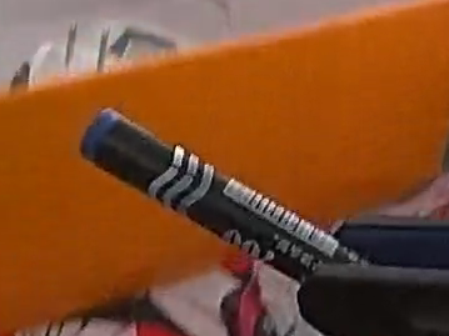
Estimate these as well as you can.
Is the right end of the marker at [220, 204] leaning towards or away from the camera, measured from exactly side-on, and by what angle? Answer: 2 deg towards the camera.
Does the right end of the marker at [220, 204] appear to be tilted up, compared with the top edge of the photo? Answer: No.
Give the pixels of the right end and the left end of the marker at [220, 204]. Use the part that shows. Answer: [354, 277] and [85, 131]
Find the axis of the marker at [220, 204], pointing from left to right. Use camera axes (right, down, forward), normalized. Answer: (0.88, 0.47, -0.05)
